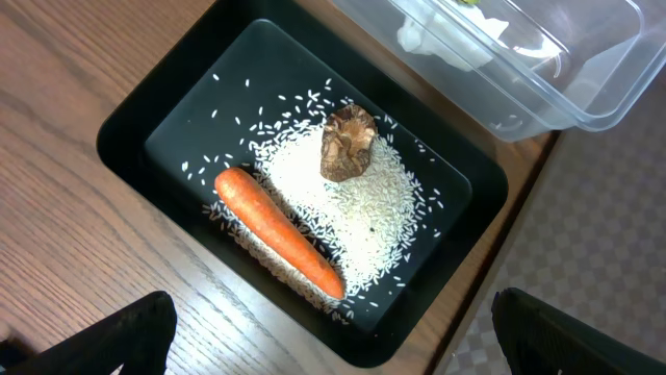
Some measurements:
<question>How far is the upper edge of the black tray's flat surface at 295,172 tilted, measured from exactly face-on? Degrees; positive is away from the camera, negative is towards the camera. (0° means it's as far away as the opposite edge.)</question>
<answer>8</answer>
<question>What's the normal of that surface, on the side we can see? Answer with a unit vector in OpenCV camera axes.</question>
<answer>(0.04, -0.09, -1.00)</answer>
